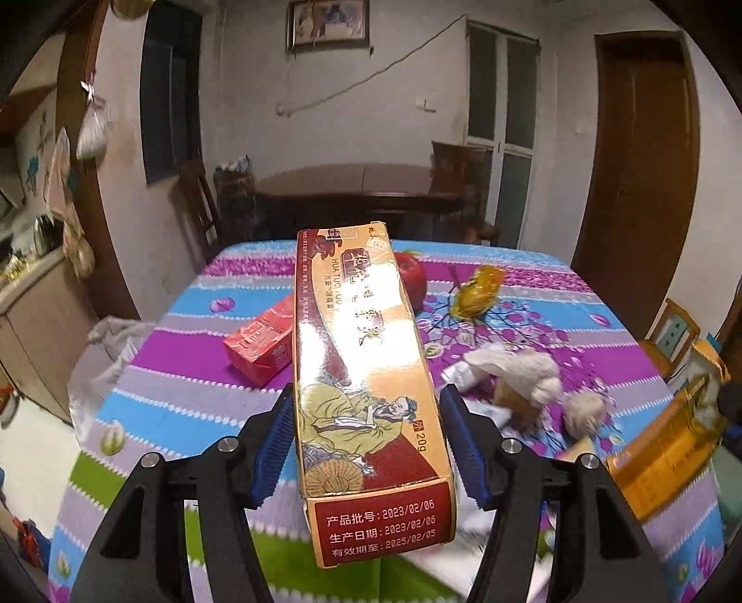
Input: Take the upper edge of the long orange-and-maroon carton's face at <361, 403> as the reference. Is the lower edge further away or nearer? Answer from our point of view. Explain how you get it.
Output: Normal (right, down, forward): (0.10, -0.62, -0.77)
Result: nearer
